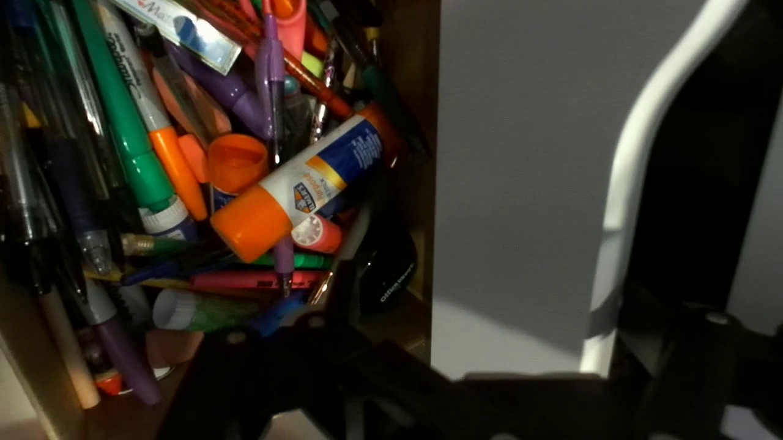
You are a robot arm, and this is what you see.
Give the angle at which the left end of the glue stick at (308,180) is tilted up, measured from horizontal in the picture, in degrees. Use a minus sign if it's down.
-39

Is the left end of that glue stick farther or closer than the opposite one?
closer

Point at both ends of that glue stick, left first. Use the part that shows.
(228,245) and (385,117)

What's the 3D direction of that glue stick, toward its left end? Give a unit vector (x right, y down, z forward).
[-0.68, 0.64, -0.36]

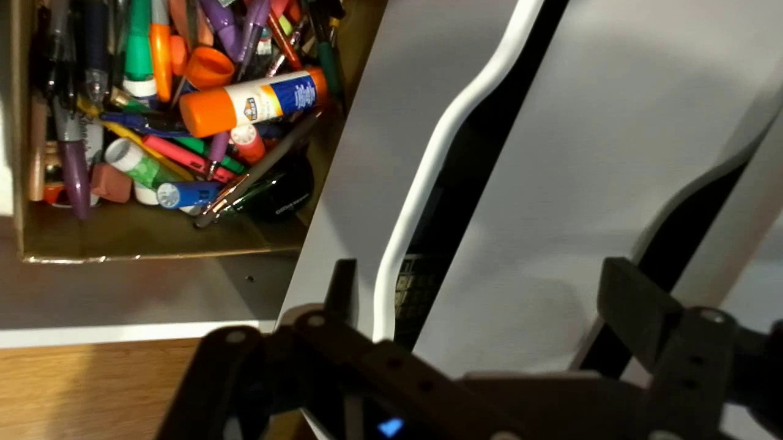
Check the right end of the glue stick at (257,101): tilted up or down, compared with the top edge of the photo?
up

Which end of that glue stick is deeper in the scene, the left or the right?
right

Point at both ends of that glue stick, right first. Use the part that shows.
(326,83) and (183,121)

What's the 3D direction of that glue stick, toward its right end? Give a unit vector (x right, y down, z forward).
[0.76, -0.38, 0.52]

